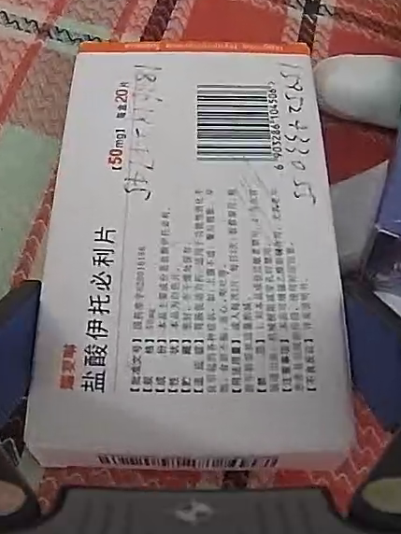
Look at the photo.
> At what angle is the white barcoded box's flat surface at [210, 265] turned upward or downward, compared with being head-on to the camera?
up by 26°
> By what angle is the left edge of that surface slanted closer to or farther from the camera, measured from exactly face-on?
0°
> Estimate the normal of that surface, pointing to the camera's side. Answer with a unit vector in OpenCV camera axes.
(-0.01, -0.44, -0.90)
